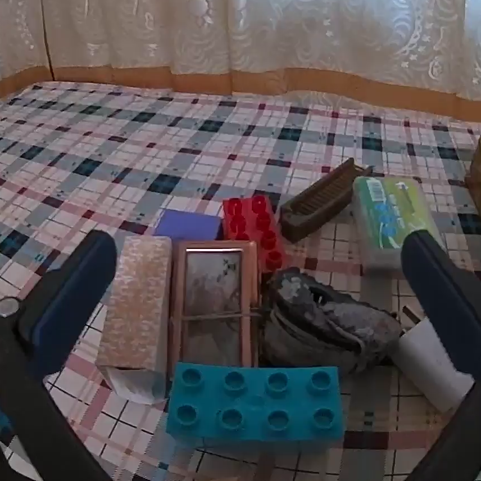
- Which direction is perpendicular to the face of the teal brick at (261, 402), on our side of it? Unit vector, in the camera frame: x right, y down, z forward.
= (-0.03, -0.70, -0.72)
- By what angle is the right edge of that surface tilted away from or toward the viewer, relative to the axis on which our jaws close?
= 0 degrees
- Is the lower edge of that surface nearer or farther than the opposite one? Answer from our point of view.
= nearer
